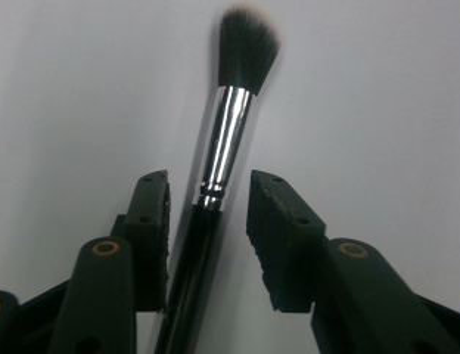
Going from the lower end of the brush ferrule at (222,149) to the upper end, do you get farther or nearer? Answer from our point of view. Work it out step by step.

Ends: upper (236,86); lower (208,208)
Axis, lower to upper (right, down, forward): x=0.22, y=-0.97, z=0.13
Result: farther

